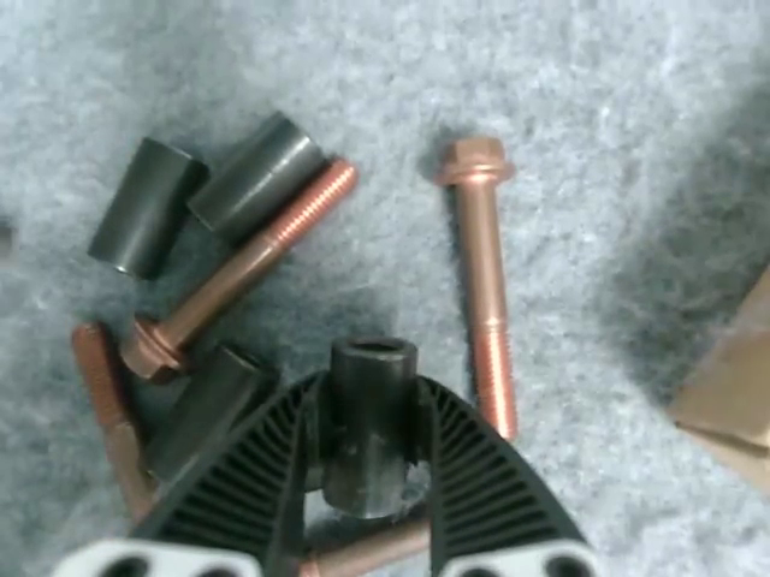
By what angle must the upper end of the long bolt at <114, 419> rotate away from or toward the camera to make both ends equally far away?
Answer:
Turn it 9° toward the camera
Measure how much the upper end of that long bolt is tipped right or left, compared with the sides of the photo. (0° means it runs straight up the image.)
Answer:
17° left
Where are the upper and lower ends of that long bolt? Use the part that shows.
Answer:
<85, 322> and <144, 517>
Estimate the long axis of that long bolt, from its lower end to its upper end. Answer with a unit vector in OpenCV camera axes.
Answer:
x=-0.38, y=-0.90, z=0.19
